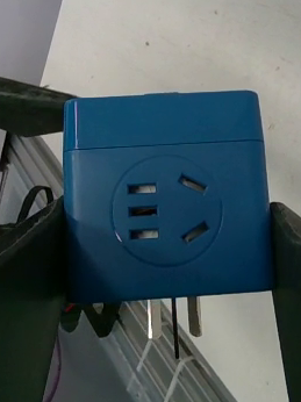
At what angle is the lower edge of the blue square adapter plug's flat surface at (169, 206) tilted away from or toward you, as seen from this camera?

Toward by 4°

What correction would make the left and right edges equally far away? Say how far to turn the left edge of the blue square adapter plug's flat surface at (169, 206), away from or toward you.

Turn it toward me by 1°

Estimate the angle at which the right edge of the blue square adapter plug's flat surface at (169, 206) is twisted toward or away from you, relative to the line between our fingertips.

Away by 2°

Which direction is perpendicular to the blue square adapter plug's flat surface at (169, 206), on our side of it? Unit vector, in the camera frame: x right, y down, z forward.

[-0.05, -0.09, -0.99]

